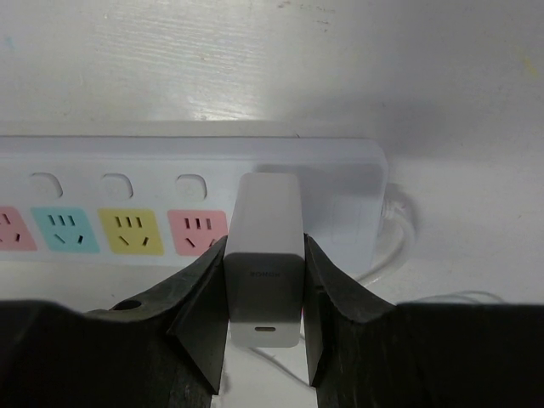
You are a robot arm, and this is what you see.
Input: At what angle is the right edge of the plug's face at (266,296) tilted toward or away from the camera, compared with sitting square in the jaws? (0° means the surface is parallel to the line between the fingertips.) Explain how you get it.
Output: Normal (right, down, forward): (0.00, 0.50, -0.87)
Line between the fingertips: (1.00, 0.00, -0.03)
Result: Away from the camera by 1 deg
